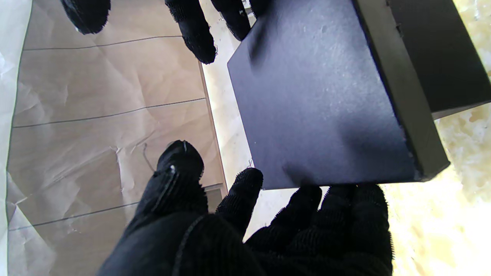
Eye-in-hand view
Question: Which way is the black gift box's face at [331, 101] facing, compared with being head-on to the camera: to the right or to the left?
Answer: To the left

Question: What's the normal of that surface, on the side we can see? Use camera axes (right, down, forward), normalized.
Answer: (-0.85, 0.18, -0.49)

